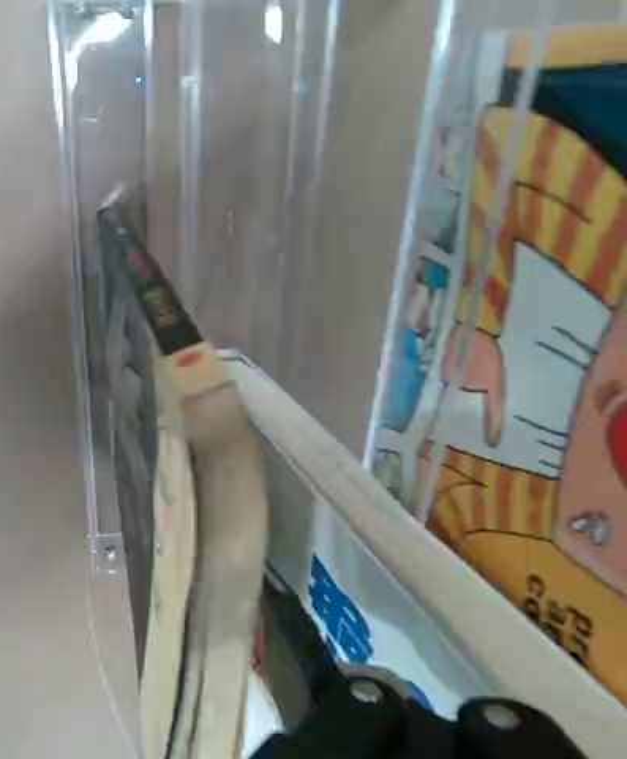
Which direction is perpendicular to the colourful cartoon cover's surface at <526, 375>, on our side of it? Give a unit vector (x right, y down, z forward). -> x=-0.88, y=0.11, z=-0.45
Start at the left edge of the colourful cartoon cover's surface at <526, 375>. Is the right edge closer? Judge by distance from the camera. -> yes
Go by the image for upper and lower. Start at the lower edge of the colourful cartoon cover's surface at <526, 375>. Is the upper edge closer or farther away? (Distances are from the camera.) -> closer
